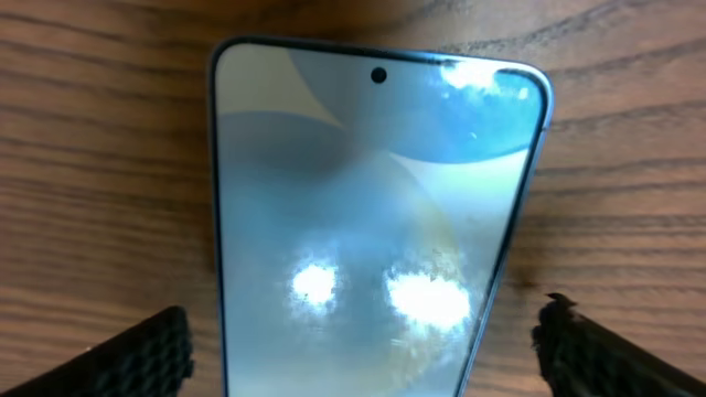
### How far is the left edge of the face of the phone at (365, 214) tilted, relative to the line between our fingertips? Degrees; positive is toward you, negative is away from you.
-4

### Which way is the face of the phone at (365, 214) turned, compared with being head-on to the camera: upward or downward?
Down

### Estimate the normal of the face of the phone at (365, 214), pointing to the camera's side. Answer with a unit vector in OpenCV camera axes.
x=-0.07, y=0.37, z=-0.93

